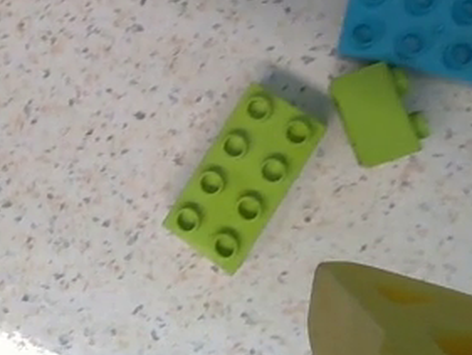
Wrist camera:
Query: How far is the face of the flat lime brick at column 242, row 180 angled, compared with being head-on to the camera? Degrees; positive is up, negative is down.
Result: -2
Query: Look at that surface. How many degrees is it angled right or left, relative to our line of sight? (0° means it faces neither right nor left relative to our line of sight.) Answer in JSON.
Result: {"direction": "left", "degrees": 6}
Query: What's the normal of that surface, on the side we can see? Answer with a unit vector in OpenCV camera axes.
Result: (-0.12, 0.03, -0.99)
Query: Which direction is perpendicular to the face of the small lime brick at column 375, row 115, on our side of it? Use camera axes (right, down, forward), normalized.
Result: (-0.13, 0.05, -0.99)
